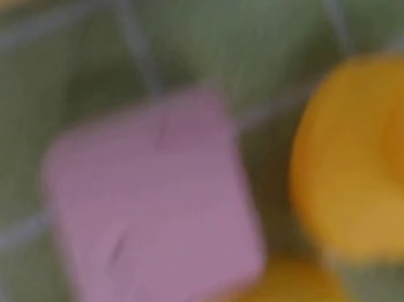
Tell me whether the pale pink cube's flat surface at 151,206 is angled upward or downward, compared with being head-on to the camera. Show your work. Normal (right, down, forward): (0.05, 0.10, -0.99)
Result: Down
